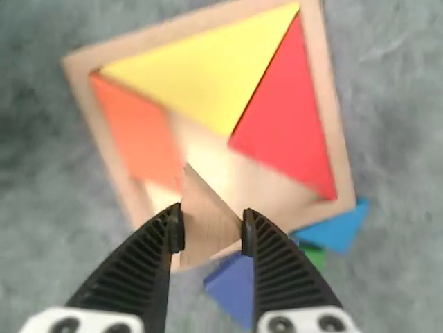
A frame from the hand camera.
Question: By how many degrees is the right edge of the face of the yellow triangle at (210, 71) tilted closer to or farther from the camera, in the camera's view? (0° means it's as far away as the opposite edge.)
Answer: farther by 4 deg

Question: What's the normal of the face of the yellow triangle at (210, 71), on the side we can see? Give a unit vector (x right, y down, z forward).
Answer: x=0.11, y=0.28, z=-0.96

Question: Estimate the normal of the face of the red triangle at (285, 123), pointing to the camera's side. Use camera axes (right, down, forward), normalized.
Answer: x=0.10, y=0.28, z=-0.95

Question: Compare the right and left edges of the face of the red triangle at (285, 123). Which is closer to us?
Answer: left

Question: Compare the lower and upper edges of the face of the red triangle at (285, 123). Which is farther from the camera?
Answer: lower

